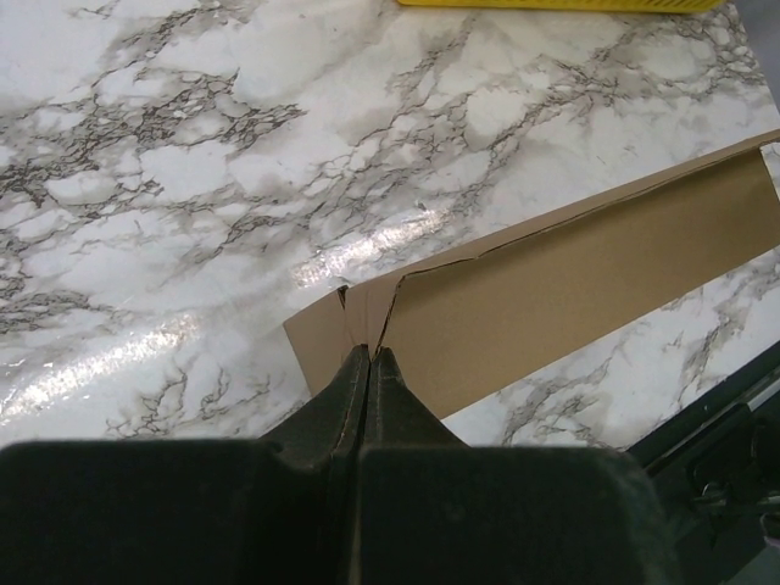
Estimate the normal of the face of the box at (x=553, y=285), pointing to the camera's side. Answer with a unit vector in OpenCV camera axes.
[0.36, -0.04, -0.93]
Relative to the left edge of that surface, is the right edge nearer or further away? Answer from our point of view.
further away
